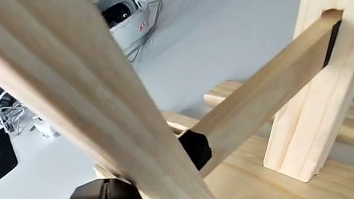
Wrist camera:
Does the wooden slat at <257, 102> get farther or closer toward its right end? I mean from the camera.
Farther.
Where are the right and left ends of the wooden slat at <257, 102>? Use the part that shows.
<344, 14> and <192, 165>
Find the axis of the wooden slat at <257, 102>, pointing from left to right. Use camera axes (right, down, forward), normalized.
x=0.65, y=-0.60, z=0.47
